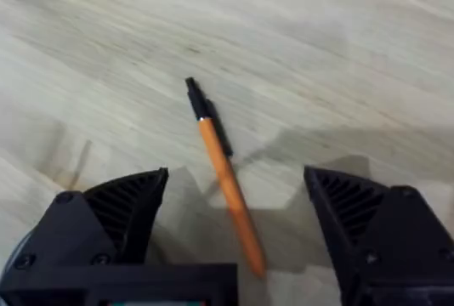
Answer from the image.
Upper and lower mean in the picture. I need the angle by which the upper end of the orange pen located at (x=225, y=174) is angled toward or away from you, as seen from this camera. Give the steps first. Ends: upper (x=189, y=77); lower (x=262, y=276)
Axis, lower to upper (right, down, forward): x=-0.35, y=-0.93, z=0.13
Result: 4° away
